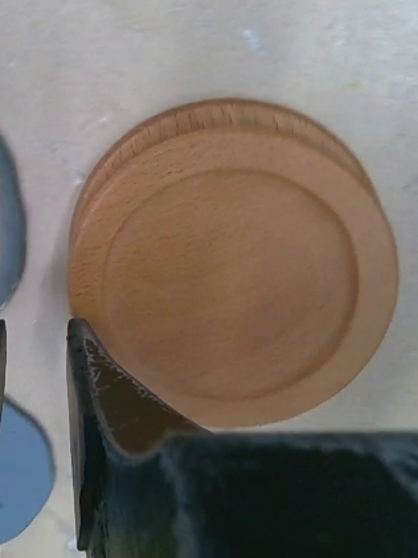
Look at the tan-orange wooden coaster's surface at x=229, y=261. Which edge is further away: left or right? The right edge
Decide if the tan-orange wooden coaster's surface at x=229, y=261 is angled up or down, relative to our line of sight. Down
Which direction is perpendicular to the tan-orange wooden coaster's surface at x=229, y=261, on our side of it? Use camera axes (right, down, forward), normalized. [0.11, 0.34, -0.93]
